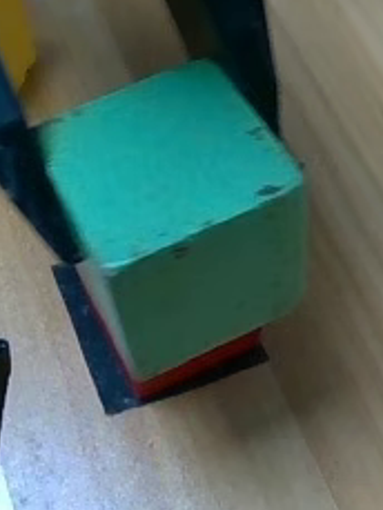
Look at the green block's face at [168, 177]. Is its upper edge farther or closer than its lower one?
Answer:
farther
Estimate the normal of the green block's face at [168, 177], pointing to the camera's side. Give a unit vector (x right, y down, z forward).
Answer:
x=-0.10, y=-0.64, z=-0.76
